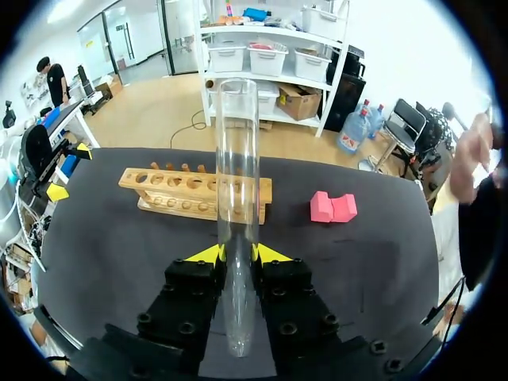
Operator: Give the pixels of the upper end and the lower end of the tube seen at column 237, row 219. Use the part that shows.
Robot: column 237, row 78 and column 241, row 356
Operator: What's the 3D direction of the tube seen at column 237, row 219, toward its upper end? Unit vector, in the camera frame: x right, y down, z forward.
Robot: (-0.01, -1.00, 0.02)
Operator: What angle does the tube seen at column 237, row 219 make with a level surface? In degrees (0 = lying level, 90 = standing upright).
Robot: 31°
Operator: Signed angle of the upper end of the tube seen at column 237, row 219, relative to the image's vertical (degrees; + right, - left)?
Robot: -1
